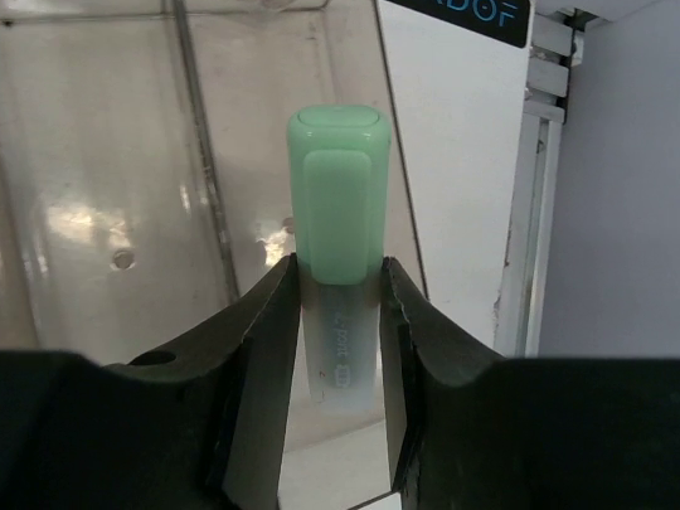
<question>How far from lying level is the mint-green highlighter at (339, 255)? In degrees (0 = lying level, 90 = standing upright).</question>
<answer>34°</answer>
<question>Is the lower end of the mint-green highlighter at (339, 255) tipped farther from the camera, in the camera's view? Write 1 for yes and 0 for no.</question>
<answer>1</answer>
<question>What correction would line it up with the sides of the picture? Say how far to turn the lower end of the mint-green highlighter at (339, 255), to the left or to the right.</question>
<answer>turn it to the right by 1°</answer>
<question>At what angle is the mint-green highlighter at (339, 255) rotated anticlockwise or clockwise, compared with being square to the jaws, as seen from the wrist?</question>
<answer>clockwise by 2°</answer>
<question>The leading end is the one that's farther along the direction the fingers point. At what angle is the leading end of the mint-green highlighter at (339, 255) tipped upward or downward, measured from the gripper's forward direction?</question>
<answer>upward by 74°</answer>
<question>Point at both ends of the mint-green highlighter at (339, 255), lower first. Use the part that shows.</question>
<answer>(337, 412) and (341, 105)</answer>
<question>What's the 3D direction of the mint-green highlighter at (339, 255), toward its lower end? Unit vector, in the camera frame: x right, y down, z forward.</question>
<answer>(-0.01, 0.77, 0.64)</answer>
